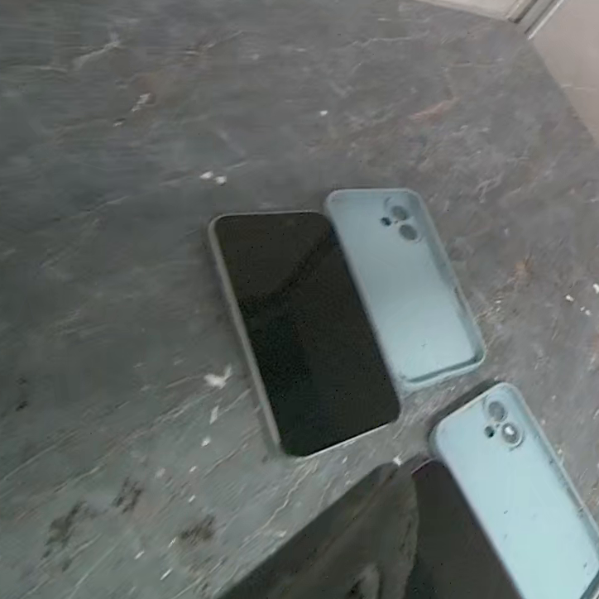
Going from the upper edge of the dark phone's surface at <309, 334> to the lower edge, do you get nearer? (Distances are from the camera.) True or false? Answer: true
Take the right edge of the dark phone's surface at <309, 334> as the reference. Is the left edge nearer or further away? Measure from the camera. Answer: nearer
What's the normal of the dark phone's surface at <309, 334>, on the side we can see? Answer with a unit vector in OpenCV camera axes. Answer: (0.35, -0.49, -0.80)
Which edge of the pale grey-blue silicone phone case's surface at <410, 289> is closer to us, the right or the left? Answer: left
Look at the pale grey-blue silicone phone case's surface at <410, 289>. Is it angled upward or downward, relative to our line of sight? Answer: up
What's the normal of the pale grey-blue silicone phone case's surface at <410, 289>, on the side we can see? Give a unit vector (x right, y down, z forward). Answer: (0.38, -0.49, -0.78)
